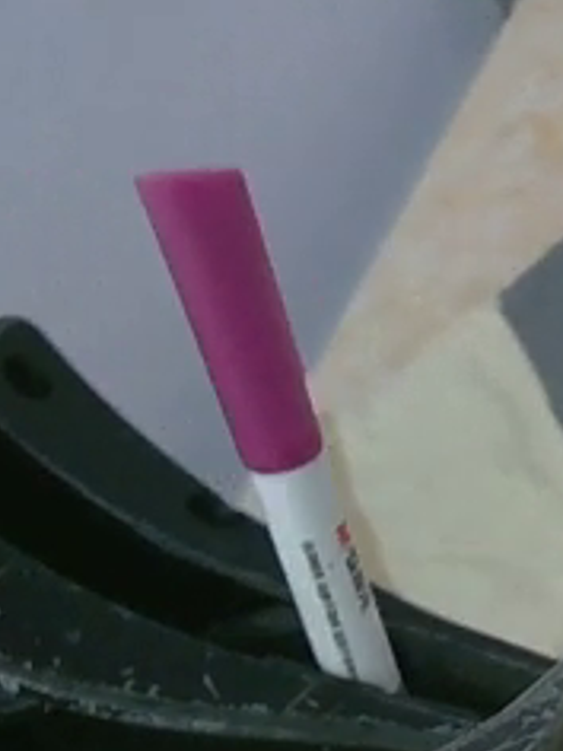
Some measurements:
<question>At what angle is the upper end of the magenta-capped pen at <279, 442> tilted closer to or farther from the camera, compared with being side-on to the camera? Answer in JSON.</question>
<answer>{"direction": "closer", "degrees": 26}</answer>
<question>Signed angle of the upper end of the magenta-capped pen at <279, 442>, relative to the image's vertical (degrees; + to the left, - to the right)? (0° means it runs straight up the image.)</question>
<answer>19</answer>
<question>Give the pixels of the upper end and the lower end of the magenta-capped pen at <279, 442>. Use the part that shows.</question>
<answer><187, 167> and <368, 700></answer>
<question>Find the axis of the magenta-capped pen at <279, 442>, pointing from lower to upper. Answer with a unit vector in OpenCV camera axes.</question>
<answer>[-0.26, -0.89, -0.38]</answer>
